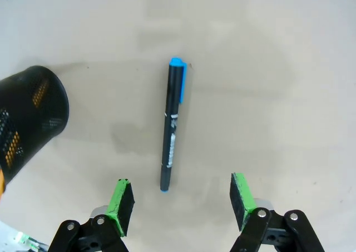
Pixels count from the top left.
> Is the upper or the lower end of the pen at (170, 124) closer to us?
The upper end.
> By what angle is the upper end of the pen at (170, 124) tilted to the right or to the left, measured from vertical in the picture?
6 degrees to the right.
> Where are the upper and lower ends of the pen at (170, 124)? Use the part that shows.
(178, 58) and (163, 191)
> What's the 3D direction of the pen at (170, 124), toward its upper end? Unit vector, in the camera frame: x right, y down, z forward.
[0.12, -0.90, -0.42]
